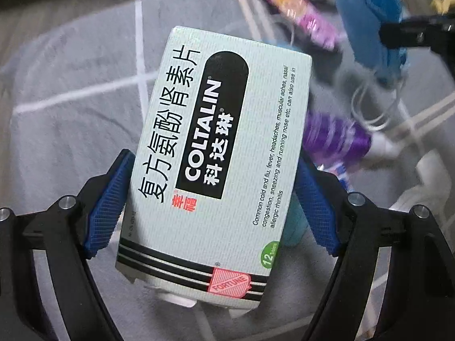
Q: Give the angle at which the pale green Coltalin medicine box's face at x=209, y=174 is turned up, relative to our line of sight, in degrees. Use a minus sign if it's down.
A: -1
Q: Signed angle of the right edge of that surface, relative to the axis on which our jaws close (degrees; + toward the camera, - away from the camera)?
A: 4
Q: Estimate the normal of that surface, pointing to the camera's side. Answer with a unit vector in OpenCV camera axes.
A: [0.01, 0.01, -1.00]
